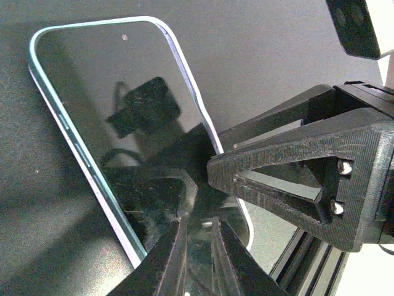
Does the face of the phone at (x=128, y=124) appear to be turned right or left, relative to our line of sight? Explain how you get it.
Normal (right, down, forward): [0.66, -0.17, -0.73]
Result: right
